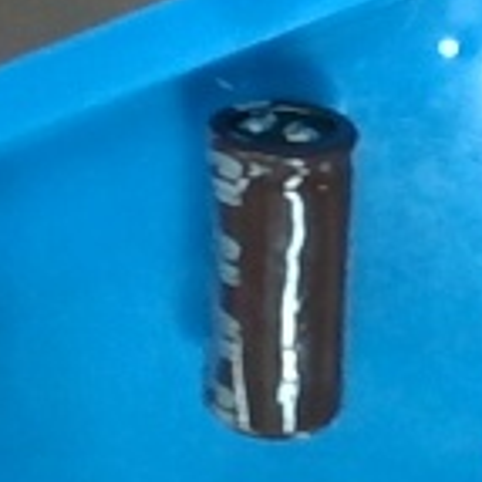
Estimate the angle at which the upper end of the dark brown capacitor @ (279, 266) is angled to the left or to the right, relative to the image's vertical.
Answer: right by 2°
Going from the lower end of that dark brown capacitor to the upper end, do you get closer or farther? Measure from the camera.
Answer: closer
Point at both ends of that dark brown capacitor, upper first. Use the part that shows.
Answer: (284, 103) and (274, 436)
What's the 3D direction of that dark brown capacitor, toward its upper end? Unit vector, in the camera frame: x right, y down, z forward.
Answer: x=0.02, y=-0.91, z=-0.42
